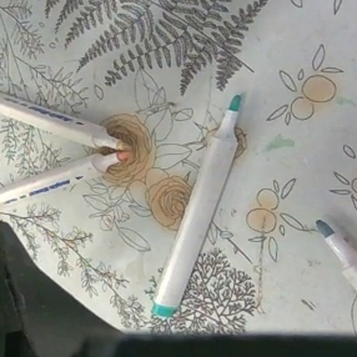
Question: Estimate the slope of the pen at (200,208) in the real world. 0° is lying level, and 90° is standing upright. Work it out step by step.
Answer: Ends: lower (162,318); upper (240,95)
Axis, upper to lower (right, down, forward): [-0.30, 0.94, 0.16]
Up: [-0.46, 0.02, -0.89]
Result: 1 degree

